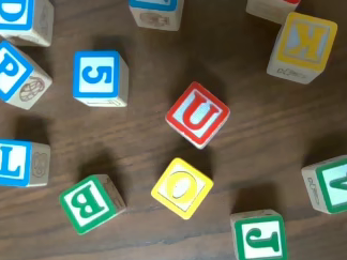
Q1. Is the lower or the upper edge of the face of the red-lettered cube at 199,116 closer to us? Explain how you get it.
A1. Normal (right, down, forward): [-0.09, -0.13, -0.99]
Result: lower

